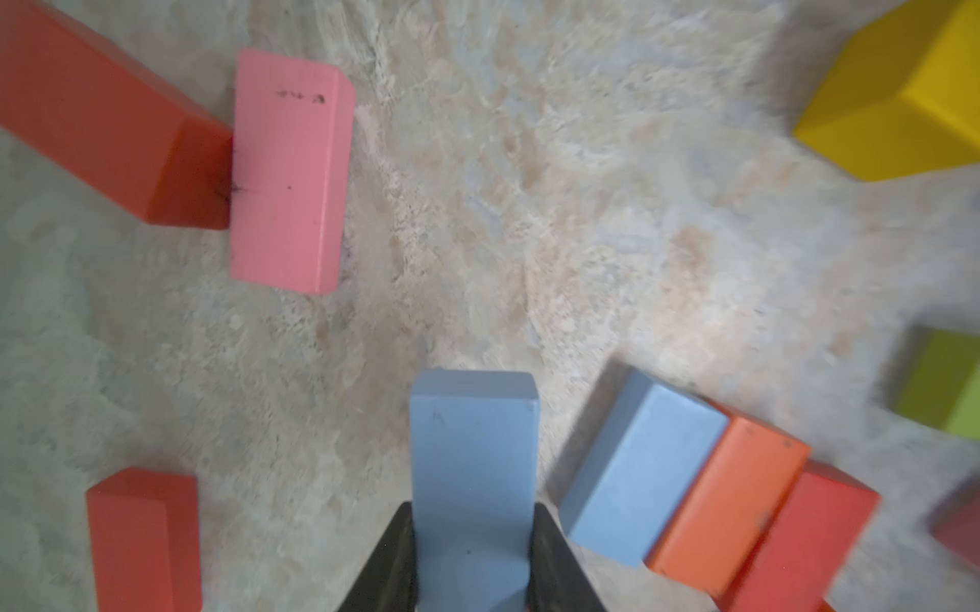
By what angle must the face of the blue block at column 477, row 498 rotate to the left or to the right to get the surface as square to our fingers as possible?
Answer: turn it 2 degrees right
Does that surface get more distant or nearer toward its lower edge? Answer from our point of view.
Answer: more distant
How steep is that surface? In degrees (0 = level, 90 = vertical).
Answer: 1 degree
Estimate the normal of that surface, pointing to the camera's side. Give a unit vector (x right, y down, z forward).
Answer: (0.01, 0.15, -0.99)
